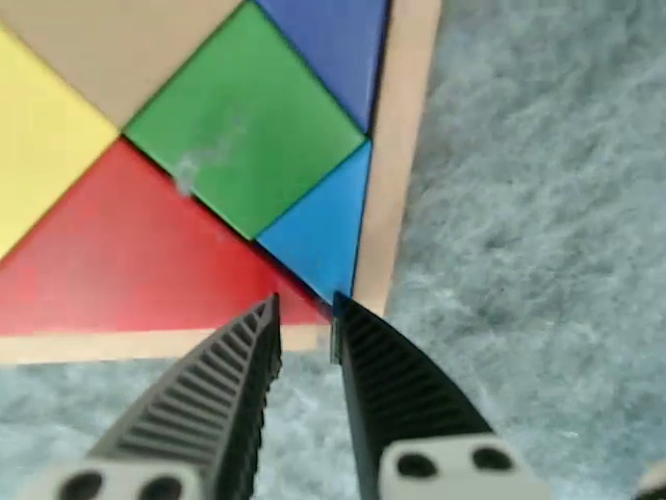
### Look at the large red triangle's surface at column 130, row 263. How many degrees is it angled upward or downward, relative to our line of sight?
37 degrees down

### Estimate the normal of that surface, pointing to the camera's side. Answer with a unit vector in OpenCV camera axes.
(0.19, 0.57, -0.80)

